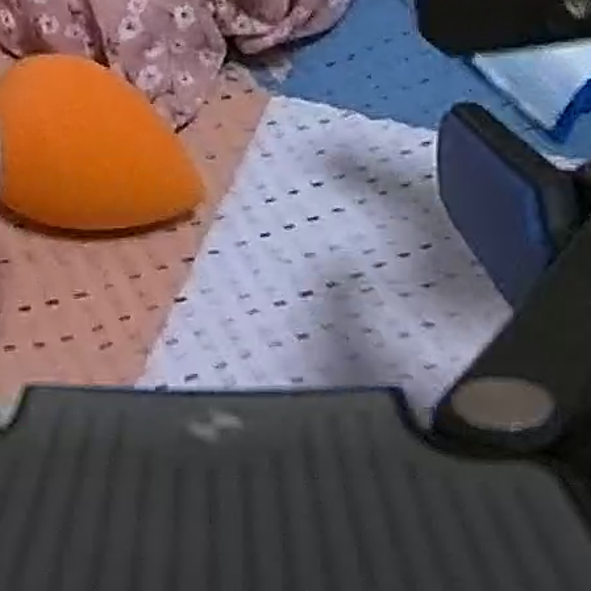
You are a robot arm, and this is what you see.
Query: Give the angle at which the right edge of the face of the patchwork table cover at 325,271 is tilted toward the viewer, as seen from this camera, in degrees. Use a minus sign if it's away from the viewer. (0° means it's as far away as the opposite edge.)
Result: -8
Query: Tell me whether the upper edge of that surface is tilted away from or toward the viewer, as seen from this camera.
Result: Away from the viewer
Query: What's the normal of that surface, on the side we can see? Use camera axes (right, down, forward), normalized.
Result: x=0.09, y=-0.60, z=-0.79
